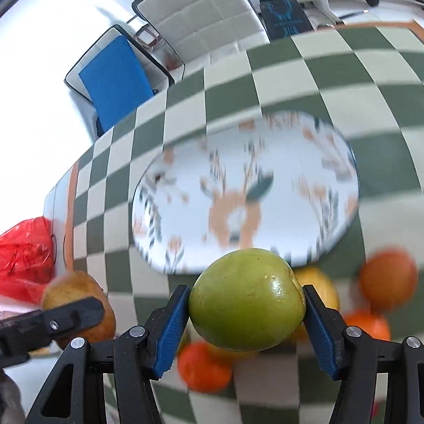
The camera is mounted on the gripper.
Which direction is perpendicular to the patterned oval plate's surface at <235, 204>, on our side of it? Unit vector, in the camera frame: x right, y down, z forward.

[-0.50, -0.19, -0.84]

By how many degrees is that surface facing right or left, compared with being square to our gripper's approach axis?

24 degrees left

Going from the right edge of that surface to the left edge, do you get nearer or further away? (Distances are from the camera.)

further away

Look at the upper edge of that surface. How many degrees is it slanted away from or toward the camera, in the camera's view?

14 degrees away

